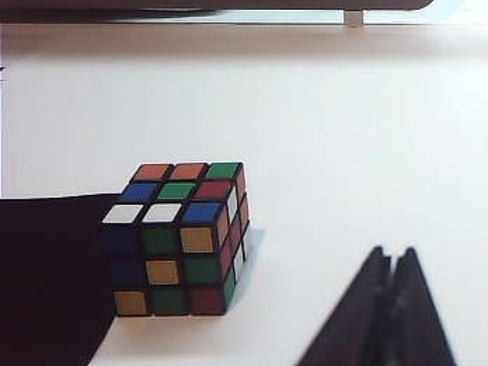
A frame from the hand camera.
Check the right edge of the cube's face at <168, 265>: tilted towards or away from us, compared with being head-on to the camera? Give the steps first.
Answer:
Normal (right, down, forward): (-0.22, 0.53, -0.82)
Result: Towards
